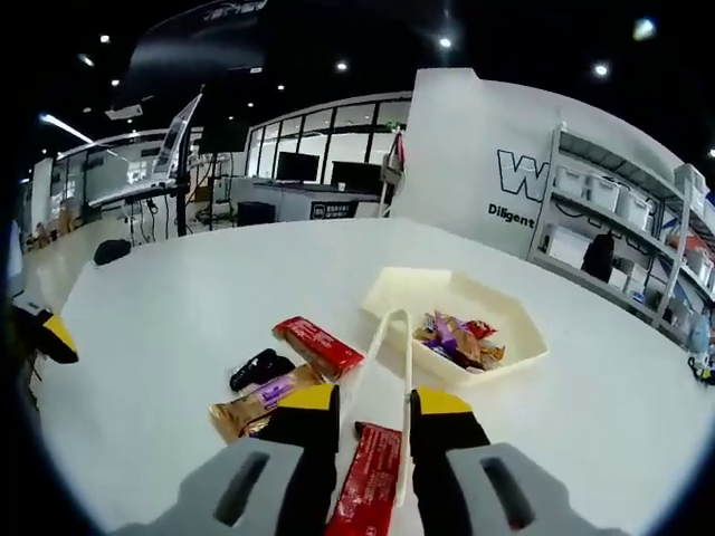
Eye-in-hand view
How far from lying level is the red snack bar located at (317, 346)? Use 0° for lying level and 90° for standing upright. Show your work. Ends: left (280, 317); right (354, 372)
Axis, right to left (right, down, forward): [-0.75, -0.30, 0.59]
Up: [0.15, -0.92, -0.35]
Result: 2 deg
